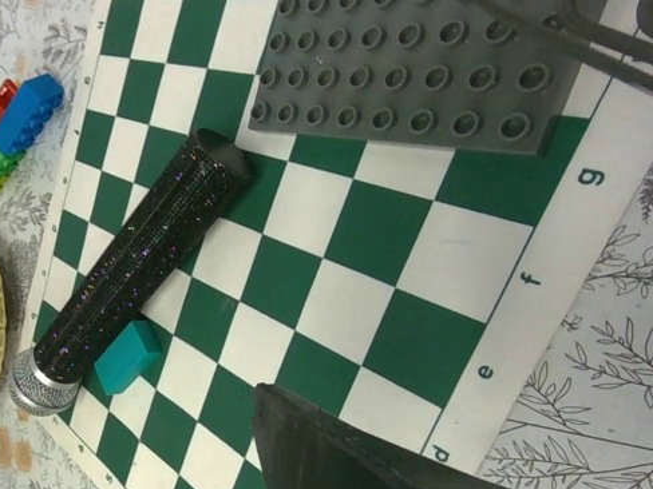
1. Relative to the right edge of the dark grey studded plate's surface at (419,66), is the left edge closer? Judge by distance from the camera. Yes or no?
No
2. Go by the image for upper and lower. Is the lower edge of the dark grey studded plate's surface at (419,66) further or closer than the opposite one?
Closer
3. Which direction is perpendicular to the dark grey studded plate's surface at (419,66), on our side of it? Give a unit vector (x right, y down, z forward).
(-0.52, -0.10, -0.84)
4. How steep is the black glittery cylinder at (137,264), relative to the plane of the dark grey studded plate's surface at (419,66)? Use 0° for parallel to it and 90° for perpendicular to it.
1 deg
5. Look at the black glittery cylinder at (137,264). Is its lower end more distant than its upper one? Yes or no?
Yes
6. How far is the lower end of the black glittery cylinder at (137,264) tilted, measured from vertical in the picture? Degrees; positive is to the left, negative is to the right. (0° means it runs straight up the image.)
39
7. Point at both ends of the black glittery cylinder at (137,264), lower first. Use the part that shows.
(46,376) and (233,145)
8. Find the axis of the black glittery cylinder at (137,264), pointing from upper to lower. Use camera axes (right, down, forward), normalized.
(-0.68, 0.67, 0.31)
